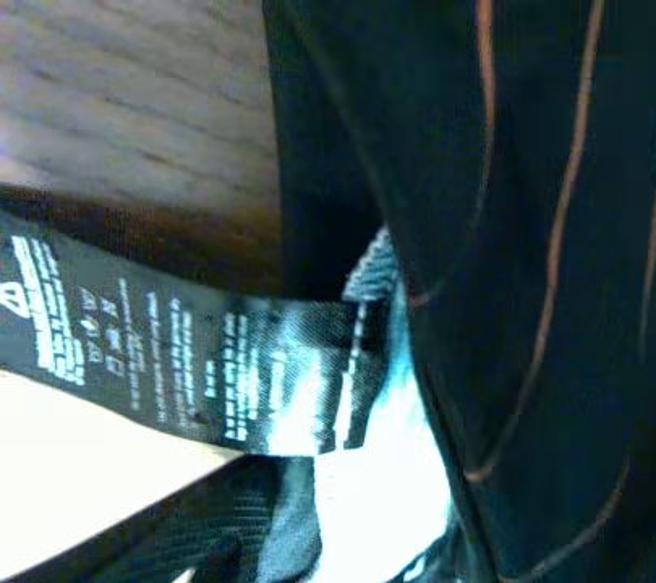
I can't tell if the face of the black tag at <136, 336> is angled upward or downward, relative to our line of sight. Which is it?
down
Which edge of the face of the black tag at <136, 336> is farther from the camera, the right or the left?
left
